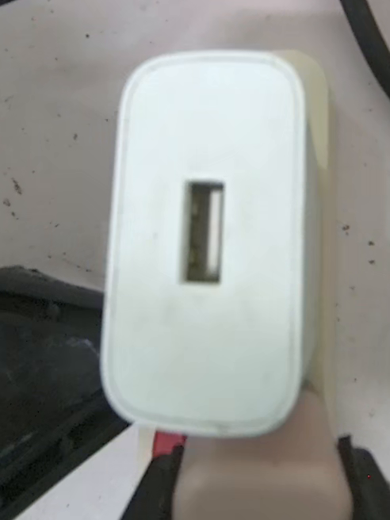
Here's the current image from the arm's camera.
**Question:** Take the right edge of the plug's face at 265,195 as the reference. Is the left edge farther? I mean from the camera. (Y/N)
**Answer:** Y

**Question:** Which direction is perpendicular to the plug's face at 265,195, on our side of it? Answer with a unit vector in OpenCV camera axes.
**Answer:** [-0.28, -0.03, -0.96]

